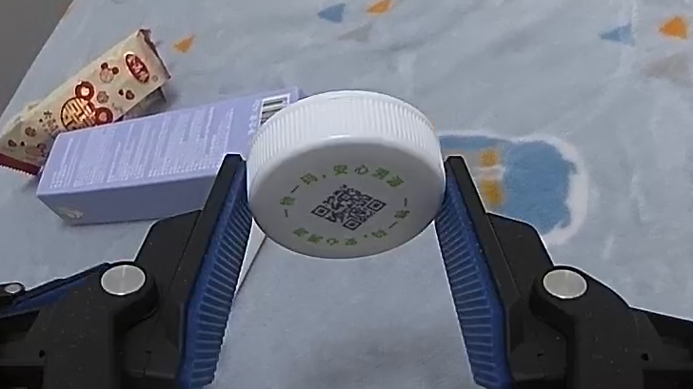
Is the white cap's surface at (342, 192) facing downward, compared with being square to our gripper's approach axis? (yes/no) Yes.
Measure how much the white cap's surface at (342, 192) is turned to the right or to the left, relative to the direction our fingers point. Right by 4°.
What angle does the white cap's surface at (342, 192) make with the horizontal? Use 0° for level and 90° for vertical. 82°.
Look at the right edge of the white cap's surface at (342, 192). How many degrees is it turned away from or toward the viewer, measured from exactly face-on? Away by 5°.
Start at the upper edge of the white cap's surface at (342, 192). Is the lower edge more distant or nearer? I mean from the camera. More distant.
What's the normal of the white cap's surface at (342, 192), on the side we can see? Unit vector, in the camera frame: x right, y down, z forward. x=0.06, y=0.74, z=-0.67
